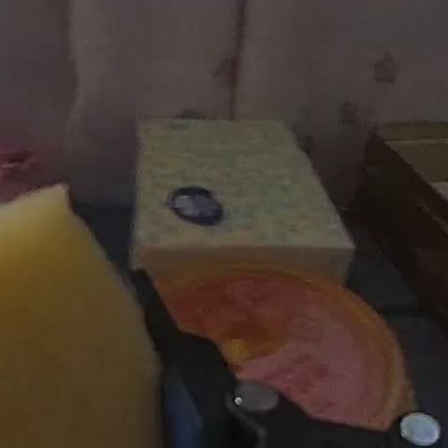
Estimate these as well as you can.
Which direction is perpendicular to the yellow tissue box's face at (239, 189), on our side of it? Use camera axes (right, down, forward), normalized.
x=0.13, y=-0.84, z=-0.53
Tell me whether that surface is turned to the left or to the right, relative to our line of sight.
To the right
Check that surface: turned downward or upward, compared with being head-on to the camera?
Upward
